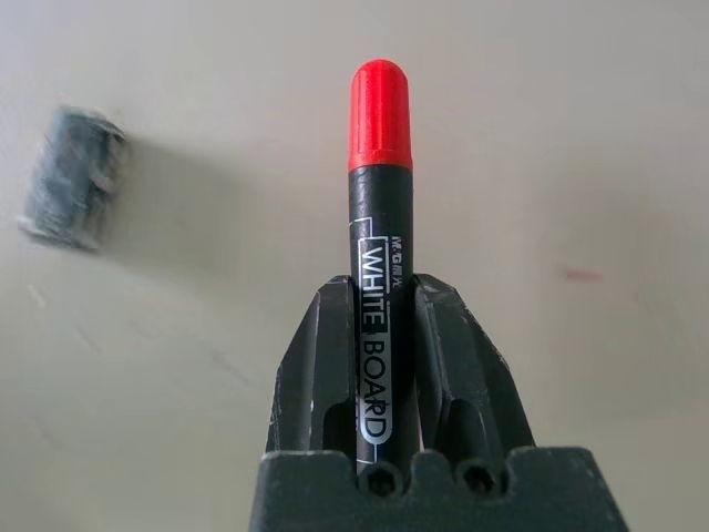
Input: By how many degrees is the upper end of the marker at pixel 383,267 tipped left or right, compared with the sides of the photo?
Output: left by 2 degrees
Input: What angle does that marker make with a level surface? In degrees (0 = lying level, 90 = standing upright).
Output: 0 degrees
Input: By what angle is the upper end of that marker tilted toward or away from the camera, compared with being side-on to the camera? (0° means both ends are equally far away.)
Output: away from the camera by 8 degrees
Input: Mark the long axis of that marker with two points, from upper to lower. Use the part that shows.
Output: 374,60 and 391,474
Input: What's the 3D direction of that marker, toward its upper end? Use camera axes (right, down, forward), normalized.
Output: (-0.03, -0.99, 0.13)
